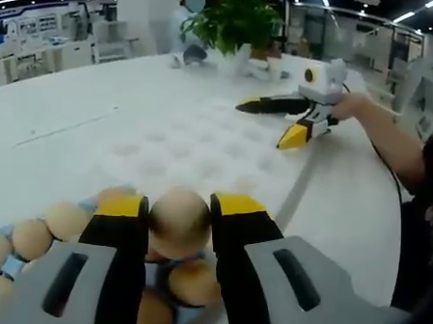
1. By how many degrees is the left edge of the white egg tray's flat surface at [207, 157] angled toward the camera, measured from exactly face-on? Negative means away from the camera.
8
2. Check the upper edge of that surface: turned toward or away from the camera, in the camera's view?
Away
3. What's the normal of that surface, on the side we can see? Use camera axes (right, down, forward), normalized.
(0.11, -0.79, -0.61)
